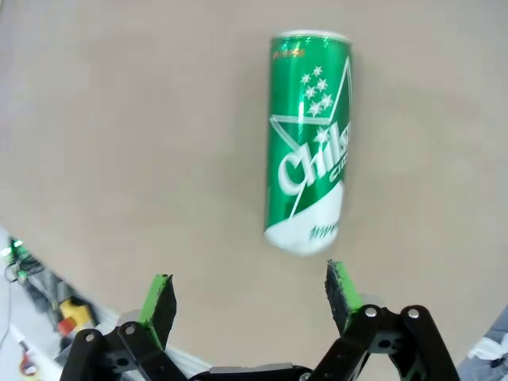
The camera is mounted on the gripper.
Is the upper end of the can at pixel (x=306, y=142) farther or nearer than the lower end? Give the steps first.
Ends: upper (x=304, y=30); lower (x=302, y=254)
Axis, lower to upper (right, down, forward): x=-0.03, y=-0.95, z=-0.32
Result: Nearer
